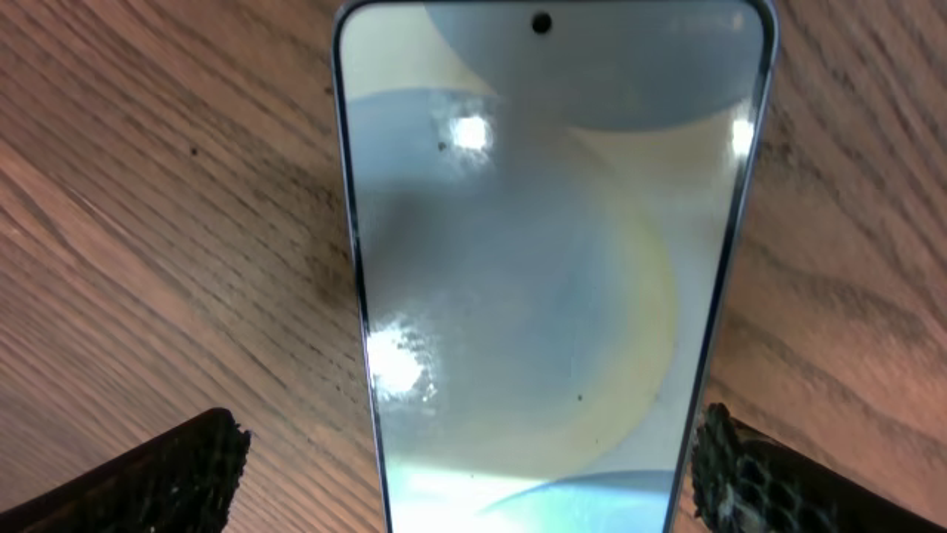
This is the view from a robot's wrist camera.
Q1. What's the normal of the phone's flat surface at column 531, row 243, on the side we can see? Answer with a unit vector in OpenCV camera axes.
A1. (-0.14, 0.39, -0.91)

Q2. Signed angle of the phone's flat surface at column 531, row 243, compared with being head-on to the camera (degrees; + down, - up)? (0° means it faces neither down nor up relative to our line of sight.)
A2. 20

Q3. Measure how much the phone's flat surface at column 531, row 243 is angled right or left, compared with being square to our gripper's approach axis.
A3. Left by 8 degrees

